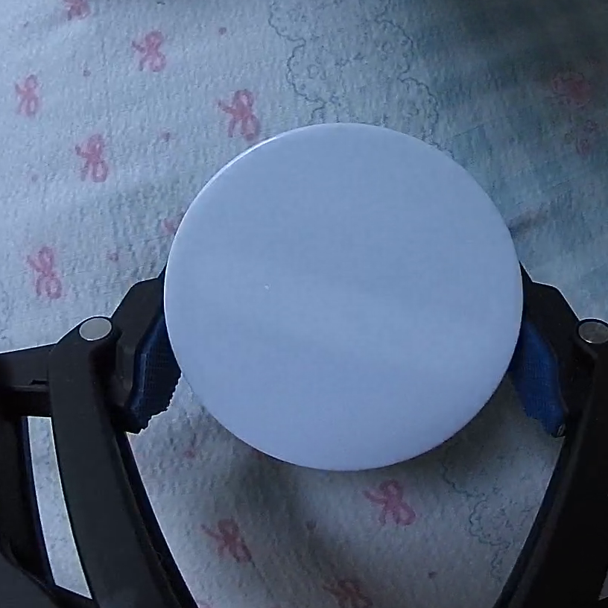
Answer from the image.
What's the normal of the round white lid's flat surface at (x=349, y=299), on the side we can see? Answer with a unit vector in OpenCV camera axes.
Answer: (-0.03, 0.03, -1.00)
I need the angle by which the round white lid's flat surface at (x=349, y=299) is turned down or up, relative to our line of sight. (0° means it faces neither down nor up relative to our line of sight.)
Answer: down by 1 deg
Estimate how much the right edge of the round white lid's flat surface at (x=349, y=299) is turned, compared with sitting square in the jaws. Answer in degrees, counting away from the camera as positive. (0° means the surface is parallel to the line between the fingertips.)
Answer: 3
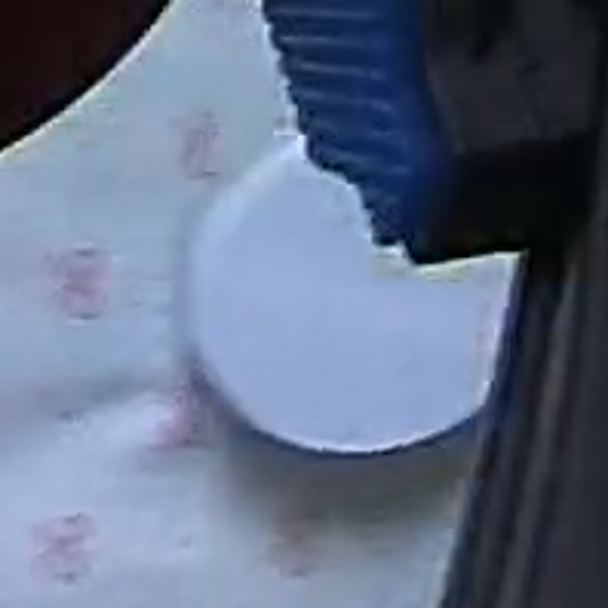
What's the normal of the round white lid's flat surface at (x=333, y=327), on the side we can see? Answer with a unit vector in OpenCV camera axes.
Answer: (0.19, 0.14, -0.97)
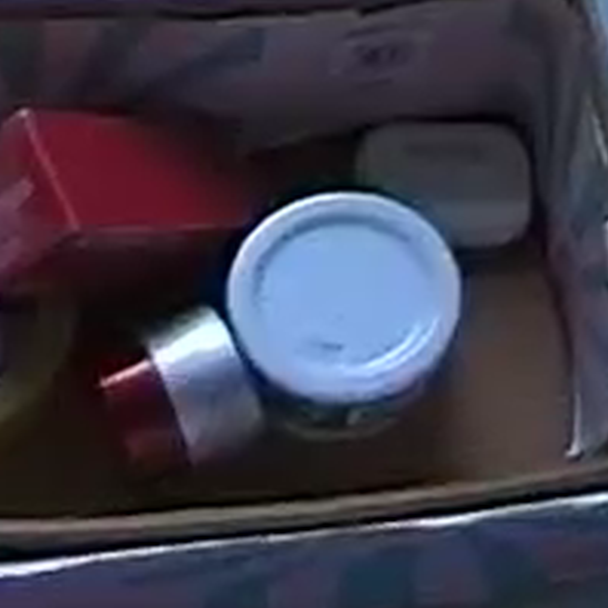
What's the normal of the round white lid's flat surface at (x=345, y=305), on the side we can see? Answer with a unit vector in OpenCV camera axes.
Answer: (0.04, -0.33, -0.94)
